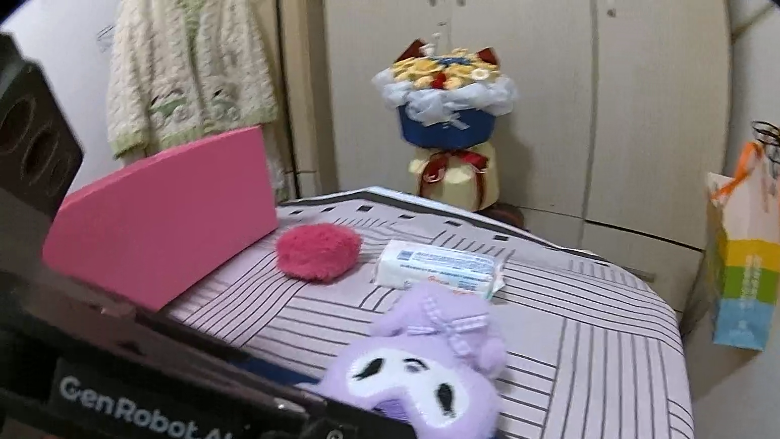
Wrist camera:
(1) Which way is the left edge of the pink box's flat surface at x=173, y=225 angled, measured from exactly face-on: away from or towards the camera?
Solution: towards
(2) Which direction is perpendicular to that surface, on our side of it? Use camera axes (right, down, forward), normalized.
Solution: (0.92, 0.06, -0.39)
